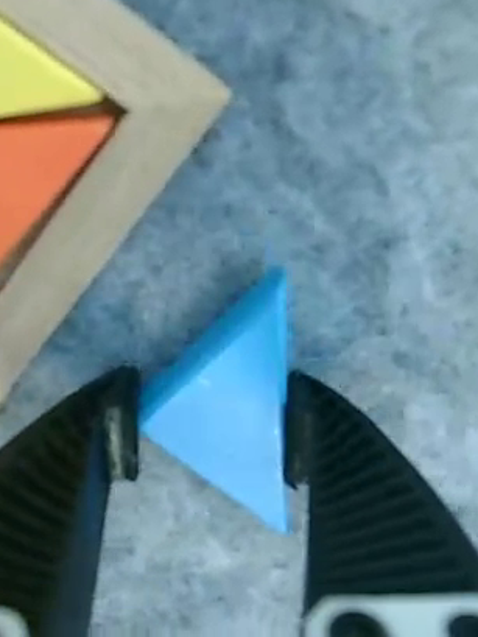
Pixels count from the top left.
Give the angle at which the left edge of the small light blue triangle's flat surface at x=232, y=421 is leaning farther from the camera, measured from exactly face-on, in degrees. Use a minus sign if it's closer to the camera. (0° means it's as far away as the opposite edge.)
-1
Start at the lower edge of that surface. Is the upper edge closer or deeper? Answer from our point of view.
closer
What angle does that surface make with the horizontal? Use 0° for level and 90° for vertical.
1 degree
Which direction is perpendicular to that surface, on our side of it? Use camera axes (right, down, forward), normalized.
(0.03, 0.45, -0.89)
